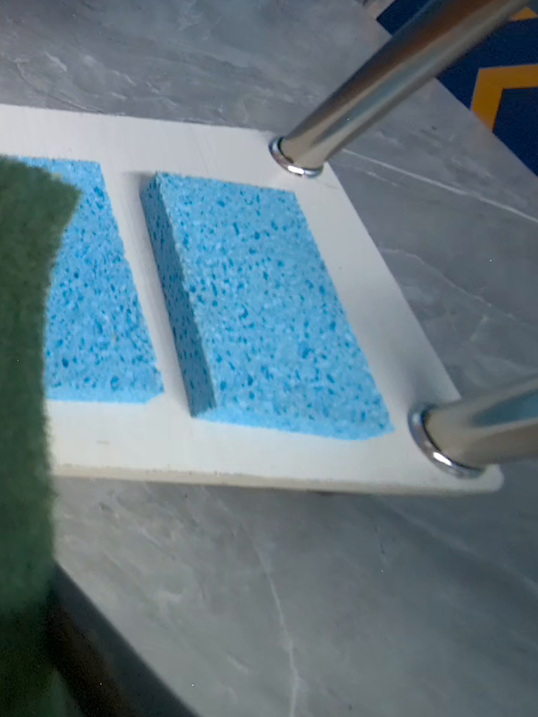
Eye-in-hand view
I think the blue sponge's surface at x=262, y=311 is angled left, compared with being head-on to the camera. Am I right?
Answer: No.
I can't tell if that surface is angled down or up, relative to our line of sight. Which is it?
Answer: Up.
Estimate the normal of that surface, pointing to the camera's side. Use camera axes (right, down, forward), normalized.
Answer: x=0.64, y=-0.40, z=-0.65
